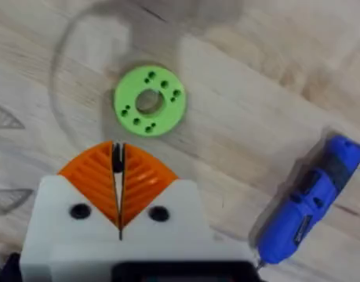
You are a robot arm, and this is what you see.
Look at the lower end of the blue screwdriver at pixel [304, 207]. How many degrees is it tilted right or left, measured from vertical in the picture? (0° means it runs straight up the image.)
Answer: left by 38 deg
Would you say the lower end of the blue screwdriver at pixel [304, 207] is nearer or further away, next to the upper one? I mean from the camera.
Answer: further away
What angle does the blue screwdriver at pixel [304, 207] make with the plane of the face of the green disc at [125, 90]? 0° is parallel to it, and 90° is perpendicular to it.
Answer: 3 deg
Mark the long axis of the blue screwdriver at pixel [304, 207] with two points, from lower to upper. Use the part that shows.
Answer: [257, 267] and [356, 142]
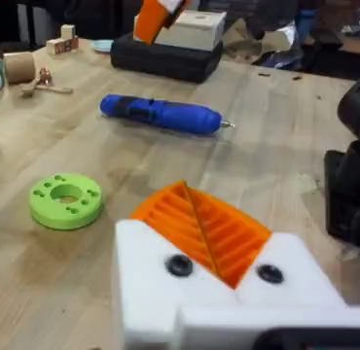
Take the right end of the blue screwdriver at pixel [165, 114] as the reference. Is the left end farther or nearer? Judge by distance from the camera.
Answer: farther
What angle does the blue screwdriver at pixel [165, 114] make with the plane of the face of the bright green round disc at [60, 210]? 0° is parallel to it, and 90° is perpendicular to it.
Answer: 1 deg
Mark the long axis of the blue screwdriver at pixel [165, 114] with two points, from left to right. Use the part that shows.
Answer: [100, 102] and [233, 127]
